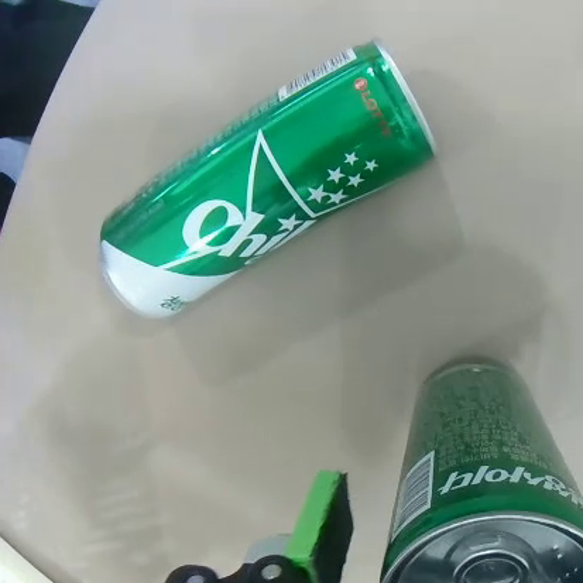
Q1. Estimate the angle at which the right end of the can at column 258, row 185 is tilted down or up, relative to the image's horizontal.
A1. Up by 34°.

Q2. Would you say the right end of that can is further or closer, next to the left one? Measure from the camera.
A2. Closer.

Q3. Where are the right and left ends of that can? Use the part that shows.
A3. column 411, row 92 and column 116, row 294

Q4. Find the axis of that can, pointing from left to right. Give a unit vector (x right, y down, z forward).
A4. x=0.81, y=-0.51, z=-0.30

